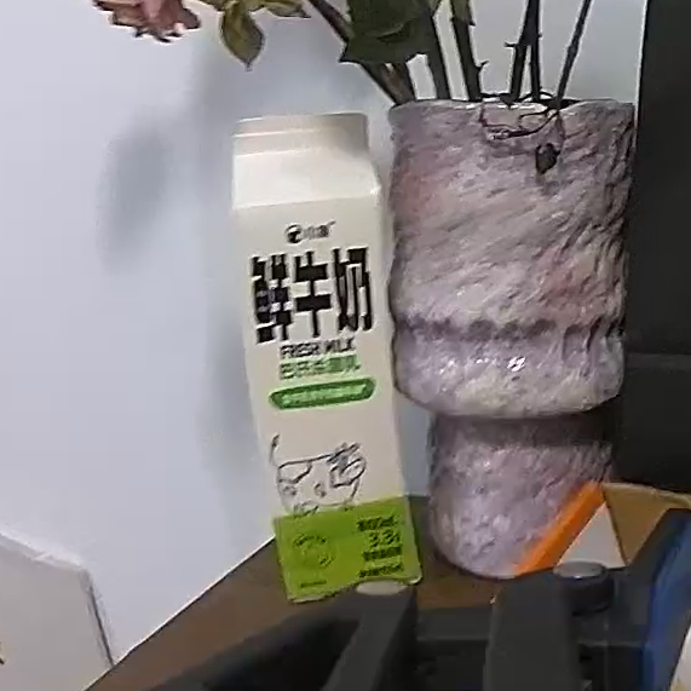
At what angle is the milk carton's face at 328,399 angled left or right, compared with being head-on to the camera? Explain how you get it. Normal (right, down, forward): (0.09, 0.22, -0.97)
Result: 5 degrees right
